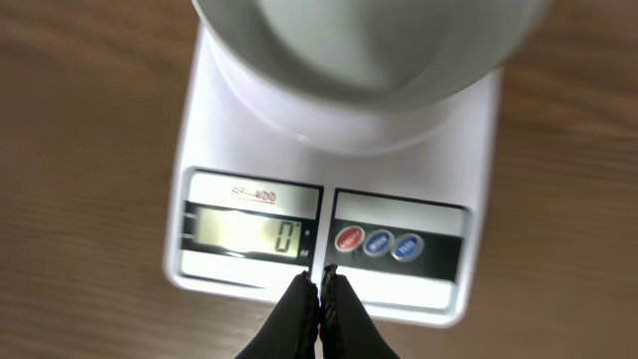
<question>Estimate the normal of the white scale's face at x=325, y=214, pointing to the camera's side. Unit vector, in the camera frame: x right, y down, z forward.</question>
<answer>(-0.01, 0.04, -1.00)</answer>
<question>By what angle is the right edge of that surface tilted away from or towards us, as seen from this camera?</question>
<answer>1 deg away</answer>
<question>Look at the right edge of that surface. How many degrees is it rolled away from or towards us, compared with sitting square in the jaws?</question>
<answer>0 deg</answer>
